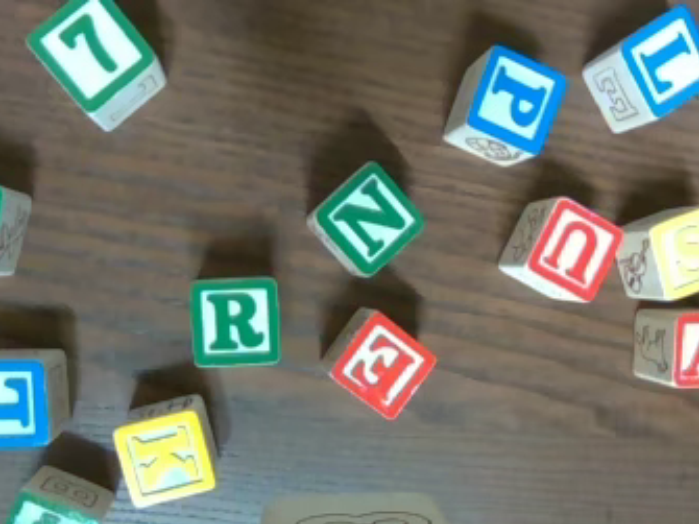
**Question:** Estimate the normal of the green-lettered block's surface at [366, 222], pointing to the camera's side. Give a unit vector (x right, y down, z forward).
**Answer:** (0.14, 0.00, -0.99)

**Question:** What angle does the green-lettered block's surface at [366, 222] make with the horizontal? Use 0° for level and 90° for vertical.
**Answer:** 0 degrees

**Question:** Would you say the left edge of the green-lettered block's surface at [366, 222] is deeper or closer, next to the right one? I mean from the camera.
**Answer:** Closer

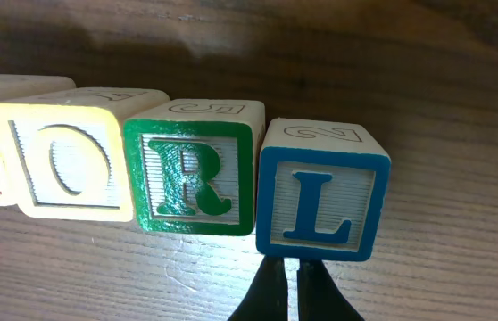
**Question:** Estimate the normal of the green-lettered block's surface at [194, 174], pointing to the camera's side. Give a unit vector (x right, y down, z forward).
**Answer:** (-0.14, 0.34, -0.93)

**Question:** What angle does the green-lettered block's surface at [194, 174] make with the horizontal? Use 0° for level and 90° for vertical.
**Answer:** 1 degree

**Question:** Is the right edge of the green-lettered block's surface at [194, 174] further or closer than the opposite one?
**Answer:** Closer

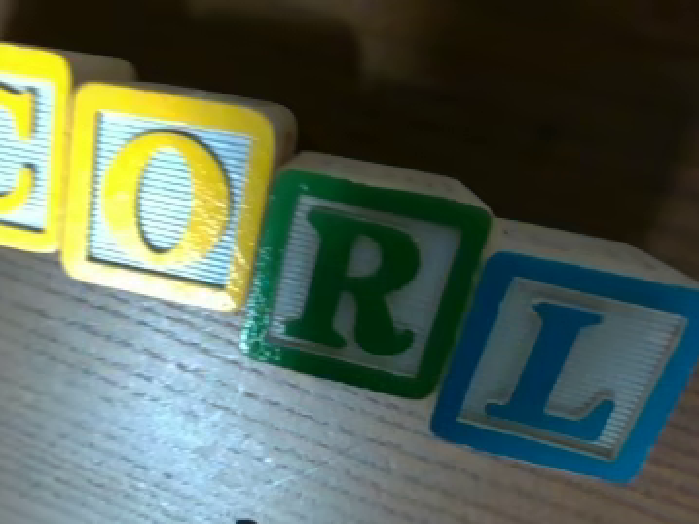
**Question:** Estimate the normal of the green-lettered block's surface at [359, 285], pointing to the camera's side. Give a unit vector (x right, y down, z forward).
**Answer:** (-0.02, 0.21, -0.98)

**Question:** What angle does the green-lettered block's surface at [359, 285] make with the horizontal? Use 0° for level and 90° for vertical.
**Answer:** 1 degree

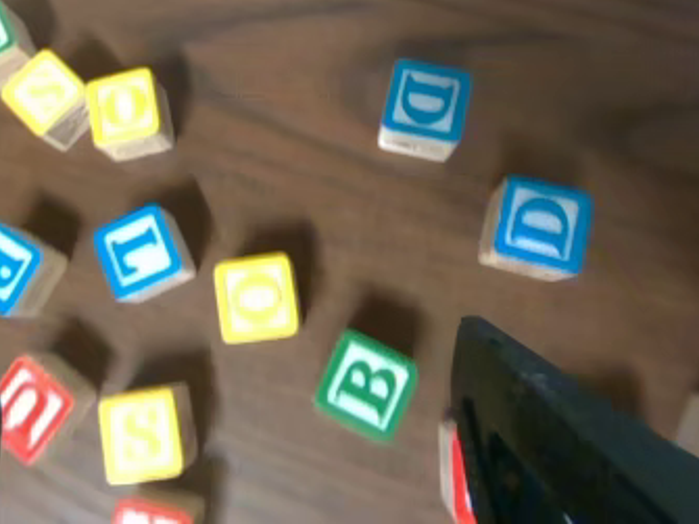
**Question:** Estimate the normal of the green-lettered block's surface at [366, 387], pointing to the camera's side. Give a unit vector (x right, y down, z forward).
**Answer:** (0.02, -0.10, -1.00)

